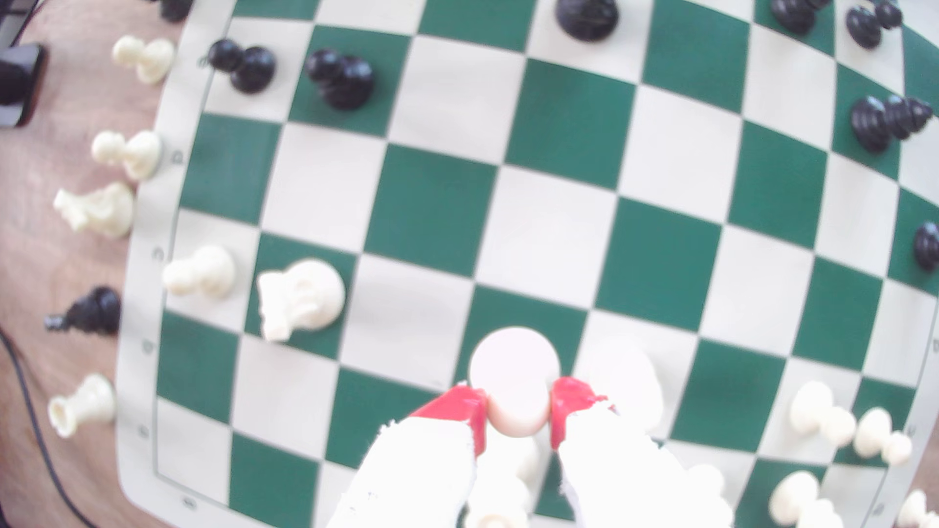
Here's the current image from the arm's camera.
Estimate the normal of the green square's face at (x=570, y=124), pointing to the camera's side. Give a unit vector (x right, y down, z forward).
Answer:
[-0.09, 0.05, -0.99]
